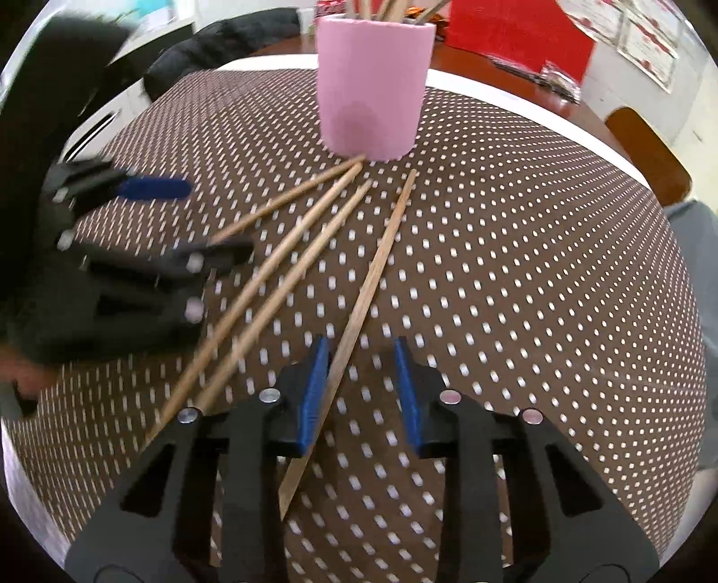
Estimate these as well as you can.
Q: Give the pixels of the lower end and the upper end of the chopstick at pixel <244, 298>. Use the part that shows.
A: <150, 444> and <360, 163>
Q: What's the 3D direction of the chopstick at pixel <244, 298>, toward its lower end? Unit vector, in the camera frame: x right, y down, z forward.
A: (-0.49, 0.78, -0.40)
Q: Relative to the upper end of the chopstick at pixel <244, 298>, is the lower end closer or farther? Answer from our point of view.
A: closer
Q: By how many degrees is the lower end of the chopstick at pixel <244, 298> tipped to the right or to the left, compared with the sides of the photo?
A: to the left by 37 degrees
